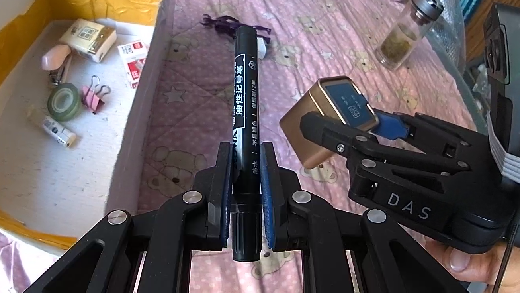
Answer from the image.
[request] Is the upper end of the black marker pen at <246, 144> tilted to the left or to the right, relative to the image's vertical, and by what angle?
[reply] 0°
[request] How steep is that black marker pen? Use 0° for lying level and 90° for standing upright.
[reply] 9°
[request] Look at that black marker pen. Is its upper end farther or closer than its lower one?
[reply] Farther
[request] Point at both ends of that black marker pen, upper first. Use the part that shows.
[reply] <246, 25> and <245, 261>
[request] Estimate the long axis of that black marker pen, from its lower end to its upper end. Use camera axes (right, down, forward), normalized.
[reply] [-0.01, -0.97, 0.25]
